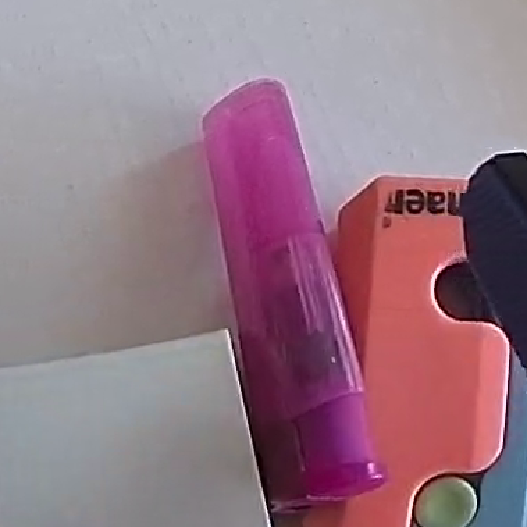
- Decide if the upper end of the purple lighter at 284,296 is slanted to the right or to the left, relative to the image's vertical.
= to the left
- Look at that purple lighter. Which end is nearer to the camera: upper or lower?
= the lower end
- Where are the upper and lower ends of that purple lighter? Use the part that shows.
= 237,86 and 327,503
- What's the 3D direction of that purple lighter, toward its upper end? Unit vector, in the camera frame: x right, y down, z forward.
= [-0.19, -0.88, 0.44]
